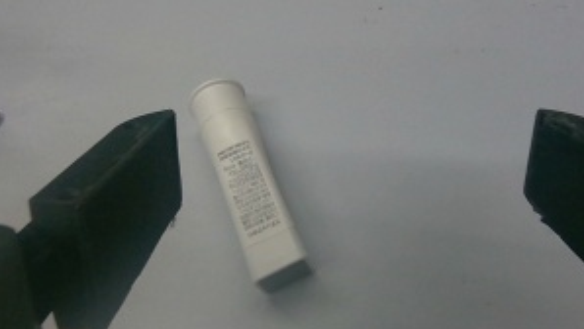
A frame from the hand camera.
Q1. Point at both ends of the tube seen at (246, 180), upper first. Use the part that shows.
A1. (209, 81) and (286, 284)

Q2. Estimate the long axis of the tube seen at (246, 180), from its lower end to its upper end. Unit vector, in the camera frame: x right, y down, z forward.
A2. (-0.37, -0.78, 0.51)

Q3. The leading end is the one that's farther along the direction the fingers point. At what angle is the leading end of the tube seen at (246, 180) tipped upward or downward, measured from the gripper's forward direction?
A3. 32° upward

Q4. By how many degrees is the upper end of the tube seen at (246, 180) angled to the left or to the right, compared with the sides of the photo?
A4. 21° to the left

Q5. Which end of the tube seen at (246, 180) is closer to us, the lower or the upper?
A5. the lower end

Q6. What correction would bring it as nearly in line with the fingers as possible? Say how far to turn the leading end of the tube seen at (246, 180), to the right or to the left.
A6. turn it 27° to the right

